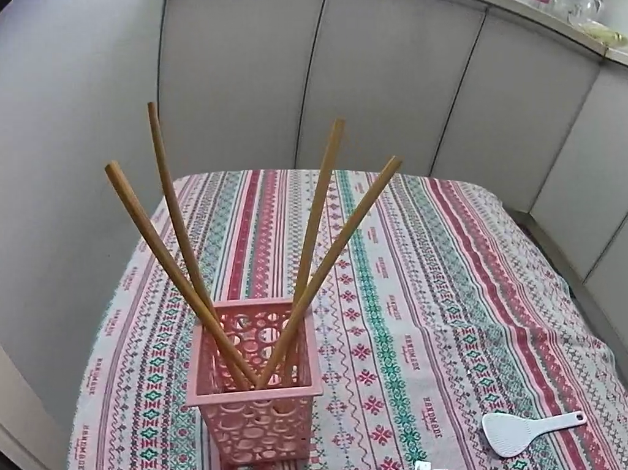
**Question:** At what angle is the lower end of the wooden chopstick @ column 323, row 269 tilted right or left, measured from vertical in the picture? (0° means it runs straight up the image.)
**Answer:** 31° left

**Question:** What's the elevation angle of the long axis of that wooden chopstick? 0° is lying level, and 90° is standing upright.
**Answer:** 51°

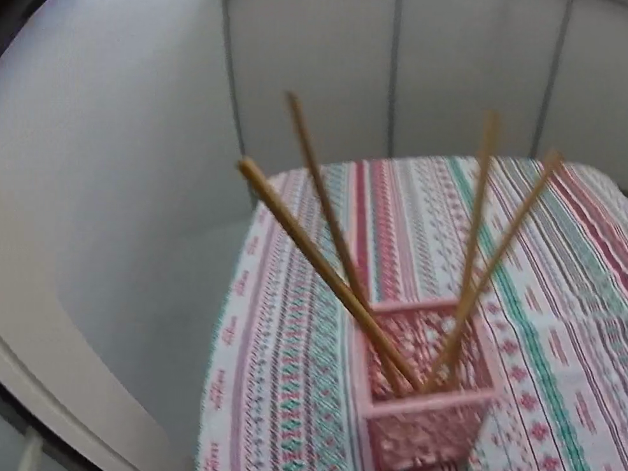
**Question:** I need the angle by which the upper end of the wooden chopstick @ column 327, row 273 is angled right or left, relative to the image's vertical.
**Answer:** 38° left

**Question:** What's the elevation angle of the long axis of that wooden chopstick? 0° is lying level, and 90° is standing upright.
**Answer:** 55°

